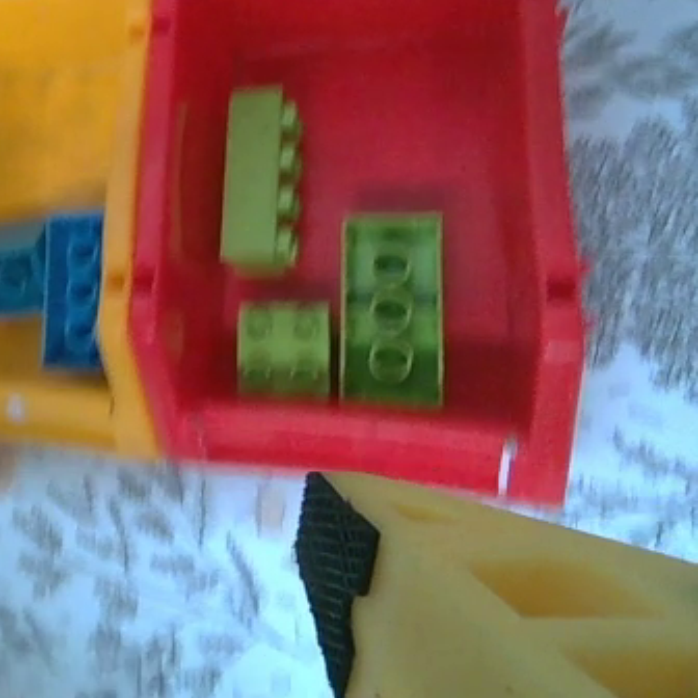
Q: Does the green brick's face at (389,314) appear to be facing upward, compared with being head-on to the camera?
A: Yes
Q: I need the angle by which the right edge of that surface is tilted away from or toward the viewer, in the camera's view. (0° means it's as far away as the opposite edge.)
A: 4° toward the viewer
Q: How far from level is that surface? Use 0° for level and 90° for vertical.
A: 1°
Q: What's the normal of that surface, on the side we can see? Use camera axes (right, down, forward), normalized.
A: x=-0.11, y=-0.13, z=-0.99
